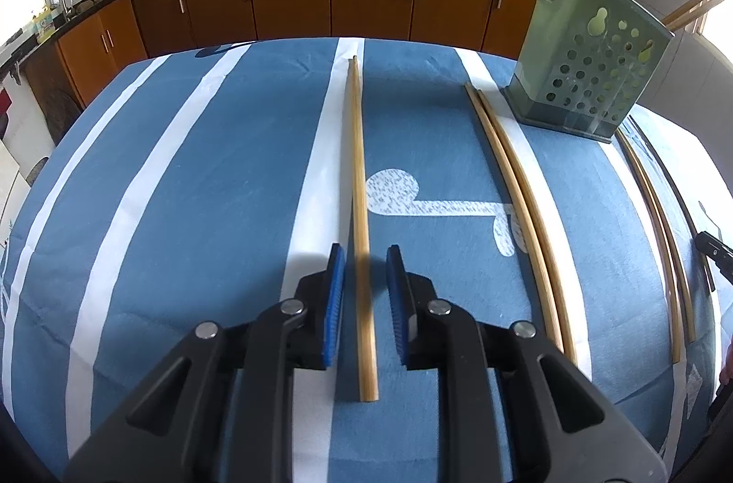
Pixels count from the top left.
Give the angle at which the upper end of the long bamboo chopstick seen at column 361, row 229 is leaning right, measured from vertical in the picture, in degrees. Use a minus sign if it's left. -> -2
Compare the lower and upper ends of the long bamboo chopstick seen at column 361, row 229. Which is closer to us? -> lower
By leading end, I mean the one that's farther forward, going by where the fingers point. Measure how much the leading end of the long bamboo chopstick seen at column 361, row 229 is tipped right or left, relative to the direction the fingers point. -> left by 3°
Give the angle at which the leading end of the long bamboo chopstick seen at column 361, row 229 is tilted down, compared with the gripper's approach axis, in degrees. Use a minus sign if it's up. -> -36
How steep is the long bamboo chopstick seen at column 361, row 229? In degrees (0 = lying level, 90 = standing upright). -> 0°
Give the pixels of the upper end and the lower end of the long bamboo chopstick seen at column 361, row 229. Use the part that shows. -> column 355, row 56 and column 368, row 401
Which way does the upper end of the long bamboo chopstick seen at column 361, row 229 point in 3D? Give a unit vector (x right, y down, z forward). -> x=-0.04, y=-0.89, z=0.46
